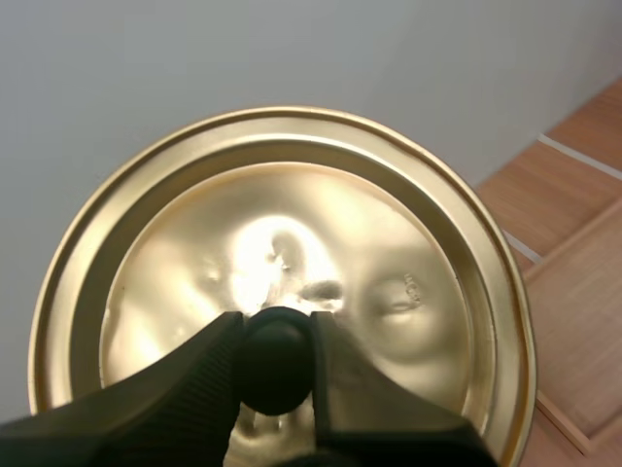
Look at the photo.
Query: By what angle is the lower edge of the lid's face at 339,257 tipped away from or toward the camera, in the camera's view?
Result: 5 deg toward
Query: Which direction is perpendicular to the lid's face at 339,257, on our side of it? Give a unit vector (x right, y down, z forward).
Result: [-0.06, -0.15, -0.99]
